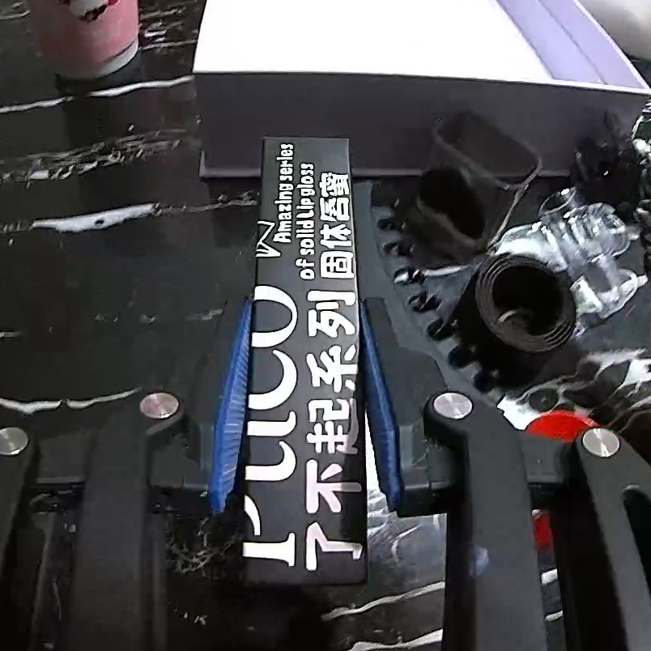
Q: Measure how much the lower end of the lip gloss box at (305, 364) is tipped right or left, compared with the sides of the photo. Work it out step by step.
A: Ends: lower (305, 586); upper (304, 137)
Result: 0 degrees
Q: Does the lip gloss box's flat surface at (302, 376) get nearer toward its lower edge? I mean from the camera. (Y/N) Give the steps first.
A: Normal (right, down, forward): (0.07, -0.37, -0.93)
Result: Y
